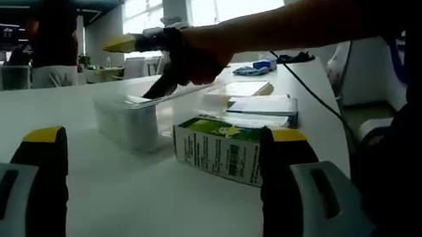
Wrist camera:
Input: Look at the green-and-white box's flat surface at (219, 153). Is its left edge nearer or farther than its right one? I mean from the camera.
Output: Farther
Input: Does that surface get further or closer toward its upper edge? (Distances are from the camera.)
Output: Closer
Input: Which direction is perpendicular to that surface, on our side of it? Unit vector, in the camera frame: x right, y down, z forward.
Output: [-0.55, 0.33, -0.77]
